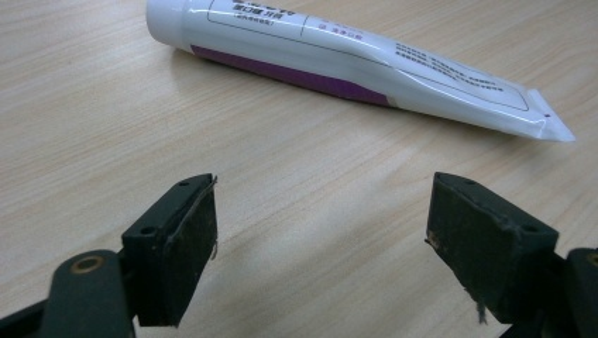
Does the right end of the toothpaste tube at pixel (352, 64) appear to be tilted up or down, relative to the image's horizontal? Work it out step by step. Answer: Ends: right (583, 123); left (145, 13)
Result: down
